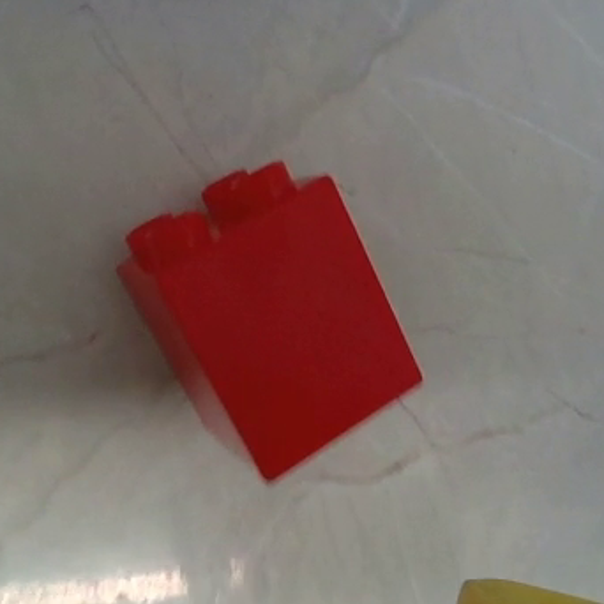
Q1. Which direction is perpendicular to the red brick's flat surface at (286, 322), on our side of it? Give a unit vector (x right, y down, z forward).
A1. x=0.39, y=0.09, z=-0.91

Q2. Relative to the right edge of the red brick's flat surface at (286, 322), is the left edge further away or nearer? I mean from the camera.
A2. nearer

